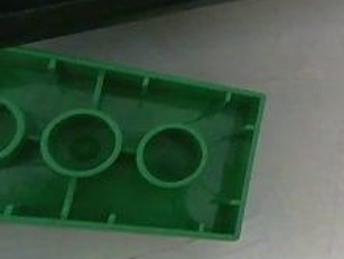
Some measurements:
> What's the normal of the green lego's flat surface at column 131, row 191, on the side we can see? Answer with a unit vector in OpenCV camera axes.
x=0.05, y=-0.10, z=-0.99
